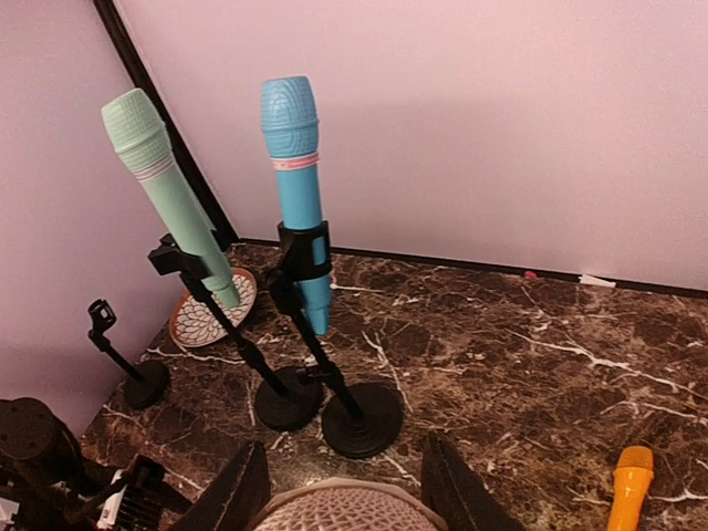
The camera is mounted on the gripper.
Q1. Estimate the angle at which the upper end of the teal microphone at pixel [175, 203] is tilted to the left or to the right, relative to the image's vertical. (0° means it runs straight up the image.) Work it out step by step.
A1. Ends: upper [117, 98]; lower [239, 304]
Result: 31° left

